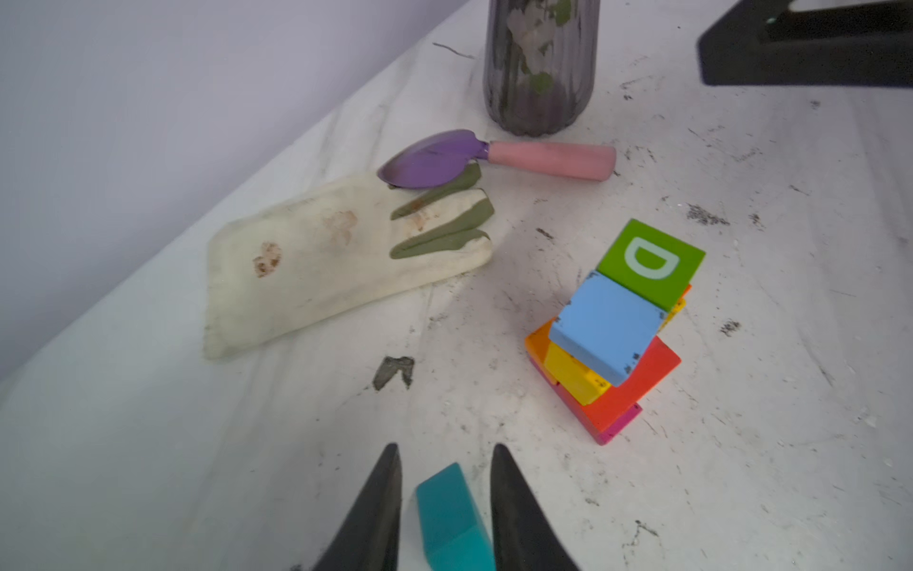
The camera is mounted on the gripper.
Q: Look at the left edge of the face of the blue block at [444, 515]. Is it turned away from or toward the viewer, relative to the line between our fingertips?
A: Away from the viewer
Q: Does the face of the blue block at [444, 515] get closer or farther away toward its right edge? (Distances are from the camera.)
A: Closer
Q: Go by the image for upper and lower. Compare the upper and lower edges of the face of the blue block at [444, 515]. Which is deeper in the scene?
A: The upper edge
